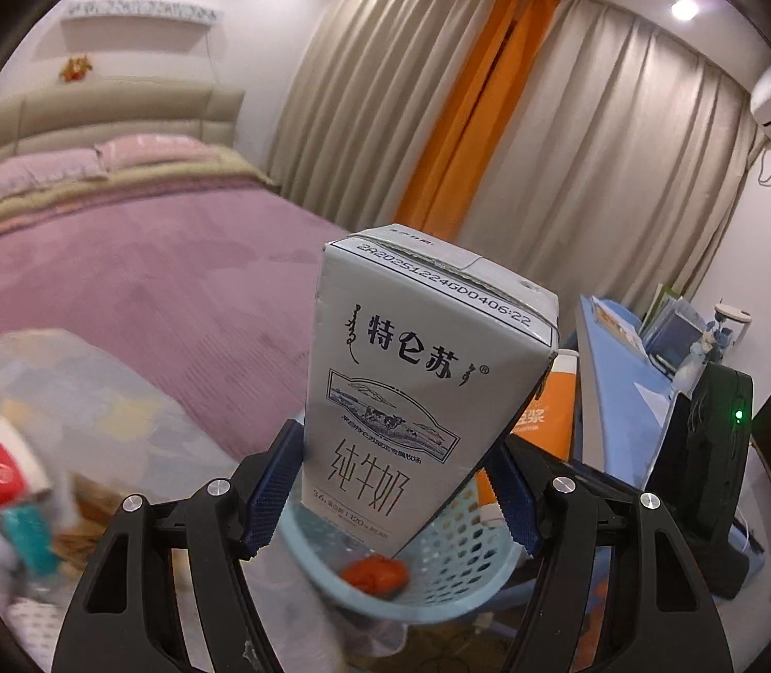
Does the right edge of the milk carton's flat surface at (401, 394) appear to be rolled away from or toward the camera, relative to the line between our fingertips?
toward the camera
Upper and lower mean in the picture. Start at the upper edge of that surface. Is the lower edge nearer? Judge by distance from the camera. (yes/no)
no
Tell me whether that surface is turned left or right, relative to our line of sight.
left
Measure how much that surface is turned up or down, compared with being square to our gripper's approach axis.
down by 11 deg
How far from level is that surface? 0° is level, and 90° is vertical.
89 deg
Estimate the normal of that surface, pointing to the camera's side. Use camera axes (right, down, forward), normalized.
x=-0.42, y=0.38, z=-0.82
